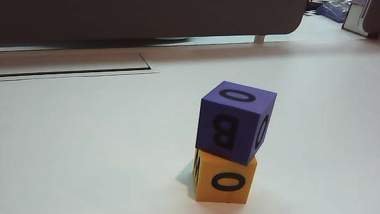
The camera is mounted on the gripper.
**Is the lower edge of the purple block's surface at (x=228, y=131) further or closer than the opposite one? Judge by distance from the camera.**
further

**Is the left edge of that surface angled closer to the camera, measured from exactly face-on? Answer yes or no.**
no

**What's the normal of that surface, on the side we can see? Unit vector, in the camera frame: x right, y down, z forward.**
x=-0.42, y=0.34, z=-0.84

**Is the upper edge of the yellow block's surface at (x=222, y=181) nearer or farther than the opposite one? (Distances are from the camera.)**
nearer

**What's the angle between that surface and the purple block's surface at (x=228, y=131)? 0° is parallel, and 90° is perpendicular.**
26 deg

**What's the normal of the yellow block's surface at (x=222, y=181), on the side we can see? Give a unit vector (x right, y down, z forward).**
x=0.01, y=0.42, z=-0.91

